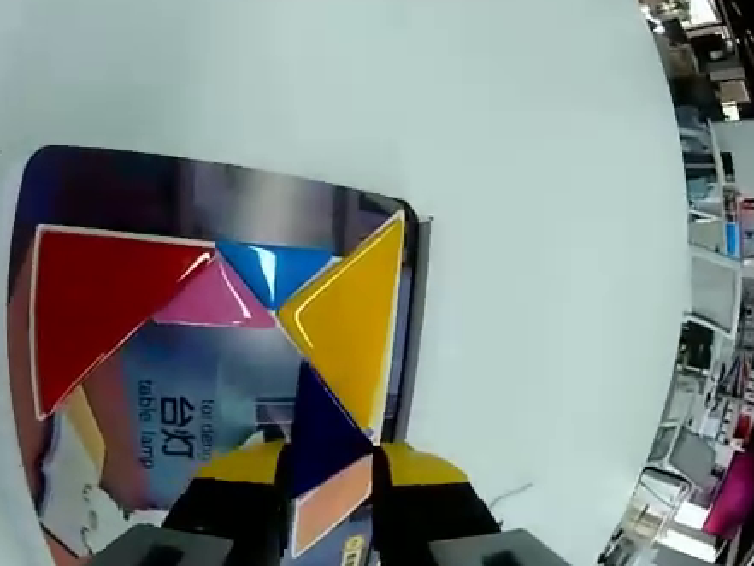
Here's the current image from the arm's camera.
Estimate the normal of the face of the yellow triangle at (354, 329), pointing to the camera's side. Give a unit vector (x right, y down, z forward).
[0.51, 0.04, -0.86]
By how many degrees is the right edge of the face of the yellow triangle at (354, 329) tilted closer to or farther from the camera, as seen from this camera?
Farther by 27 degrees
